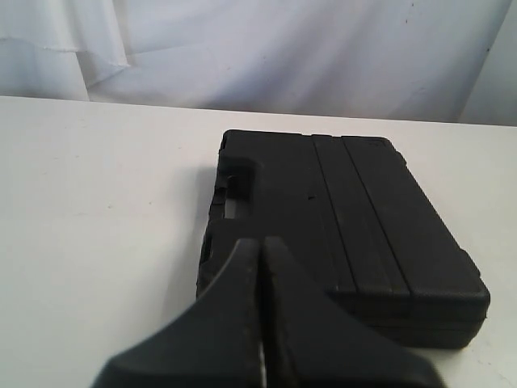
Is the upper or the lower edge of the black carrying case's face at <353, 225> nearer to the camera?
Lower.

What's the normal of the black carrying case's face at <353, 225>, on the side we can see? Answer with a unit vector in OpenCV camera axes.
(0.06, -0.83, -0.55)

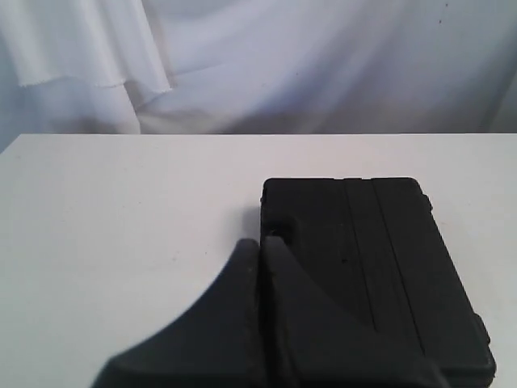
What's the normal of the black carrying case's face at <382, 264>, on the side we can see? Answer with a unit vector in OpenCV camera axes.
(-0.05, -0.75, -0.66)

